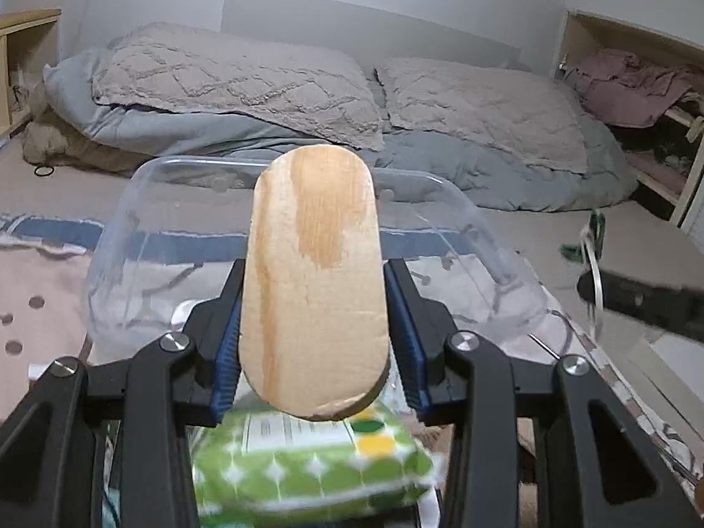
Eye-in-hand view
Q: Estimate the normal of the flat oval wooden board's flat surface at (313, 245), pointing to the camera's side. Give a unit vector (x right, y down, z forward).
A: x=0.04, y=-0.43, z=-0.90
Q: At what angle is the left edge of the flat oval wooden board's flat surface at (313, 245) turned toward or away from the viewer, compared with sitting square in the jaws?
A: 3 deg away
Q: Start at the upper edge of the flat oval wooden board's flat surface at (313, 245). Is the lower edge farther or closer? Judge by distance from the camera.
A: Closer
